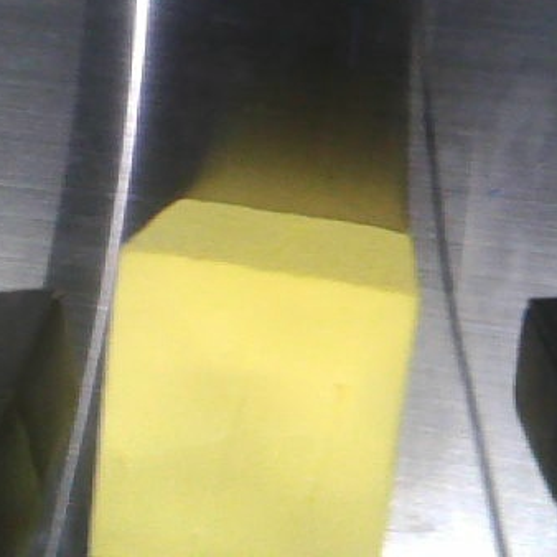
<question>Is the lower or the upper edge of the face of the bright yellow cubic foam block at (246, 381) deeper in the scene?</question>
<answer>lower</answer>
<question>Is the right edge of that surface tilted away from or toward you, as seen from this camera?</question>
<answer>toward</answer>
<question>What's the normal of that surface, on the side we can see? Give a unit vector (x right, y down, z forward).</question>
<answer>[-0.14, 0.20, -0.97]</answer>
